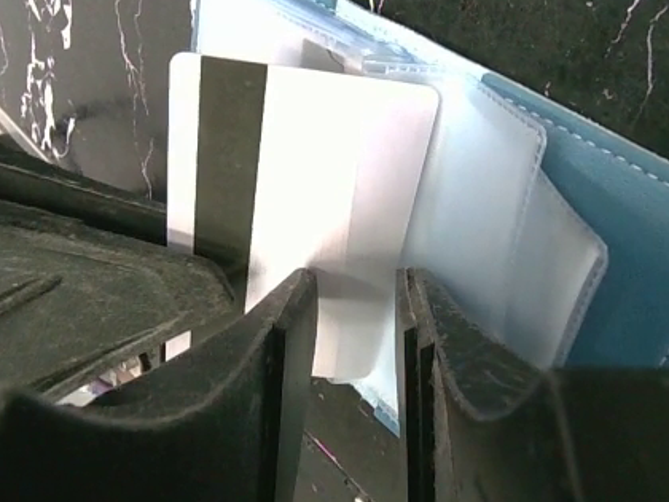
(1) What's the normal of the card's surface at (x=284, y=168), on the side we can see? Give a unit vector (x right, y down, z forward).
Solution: (-0.07, 0.48, -0.88)
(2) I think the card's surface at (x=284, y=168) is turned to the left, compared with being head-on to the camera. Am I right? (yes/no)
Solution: Yes.
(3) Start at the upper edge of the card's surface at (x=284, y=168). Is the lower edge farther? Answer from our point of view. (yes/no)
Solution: Yes.
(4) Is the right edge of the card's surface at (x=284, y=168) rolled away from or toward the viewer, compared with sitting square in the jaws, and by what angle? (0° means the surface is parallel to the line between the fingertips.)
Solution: Toward the viewer by 1°.
